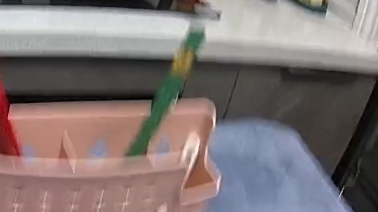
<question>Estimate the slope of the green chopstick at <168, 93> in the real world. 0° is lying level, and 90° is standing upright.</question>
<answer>61 degrees</answer>
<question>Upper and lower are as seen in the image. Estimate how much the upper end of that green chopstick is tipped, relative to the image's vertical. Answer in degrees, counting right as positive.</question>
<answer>28</answer>
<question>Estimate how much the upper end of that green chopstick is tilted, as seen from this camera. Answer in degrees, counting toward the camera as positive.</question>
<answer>3</answer>
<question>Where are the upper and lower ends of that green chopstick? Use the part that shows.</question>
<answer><201, 26> and <132, 158></answer>
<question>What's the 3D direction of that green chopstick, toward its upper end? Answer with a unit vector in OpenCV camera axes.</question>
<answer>[0.49, -0.87, -0.05]</answer>
